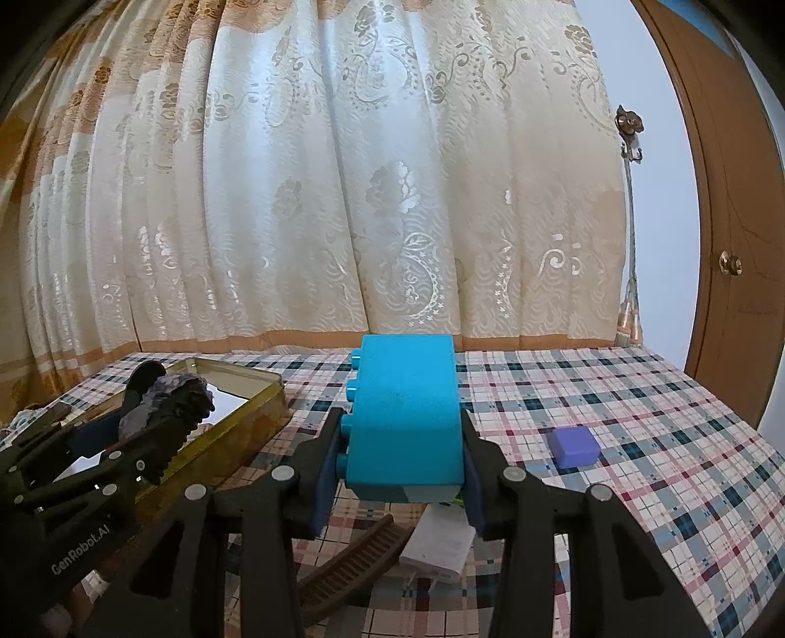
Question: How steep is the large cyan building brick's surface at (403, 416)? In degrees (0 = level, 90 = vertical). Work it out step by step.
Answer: Normal (right, down, forward): (-0.05, -0.71, -0.71)
Up: (-0.05, -0.96, -0.26)
Result: 30°.

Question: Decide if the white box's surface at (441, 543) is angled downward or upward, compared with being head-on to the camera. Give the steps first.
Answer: Normal (right, down, forward): (-0.06, -0.96, -0.28)
Result: Up.

